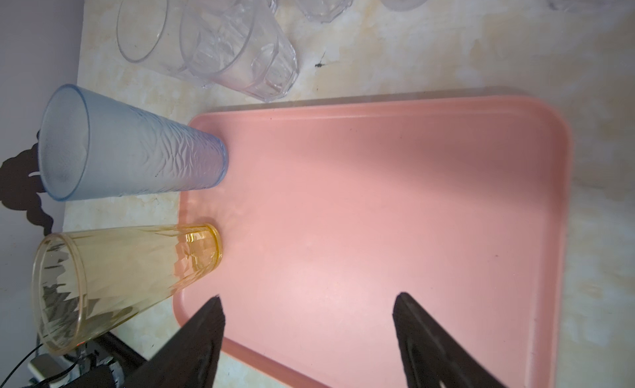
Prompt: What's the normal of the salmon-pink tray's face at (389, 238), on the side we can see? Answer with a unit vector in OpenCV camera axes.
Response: [-0.37, 0.03, -0.93]

